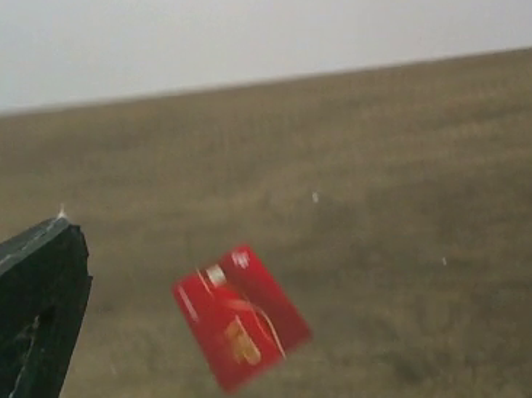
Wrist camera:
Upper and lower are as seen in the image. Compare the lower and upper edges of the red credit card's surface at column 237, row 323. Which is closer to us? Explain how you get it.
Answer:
Normal (right, down, forward): [-0.21, -0.71, -0.67]
Result: Lower
